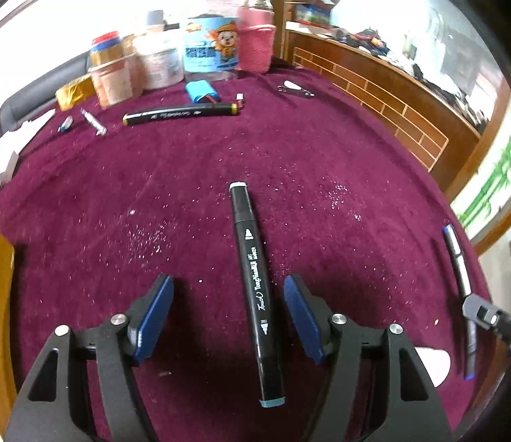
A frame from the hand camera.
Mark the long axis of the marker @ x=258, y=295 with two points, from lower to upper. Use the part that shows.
x=274, y=406 and x=238, y=182
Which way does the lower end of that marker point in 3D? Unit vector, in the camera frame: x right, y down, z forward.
(0.18, 0.83, -0.52)
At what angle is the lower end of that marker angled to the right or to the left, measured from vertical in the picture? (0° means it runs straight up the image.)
To the right by 9 deg
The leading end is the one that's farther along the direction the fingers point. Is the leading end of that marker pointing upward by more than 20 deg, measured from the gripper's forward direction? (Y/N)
Y
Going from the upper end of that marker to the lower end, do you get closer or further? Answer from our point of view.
Closer
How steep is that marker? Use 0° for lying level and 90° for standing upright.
1 deg
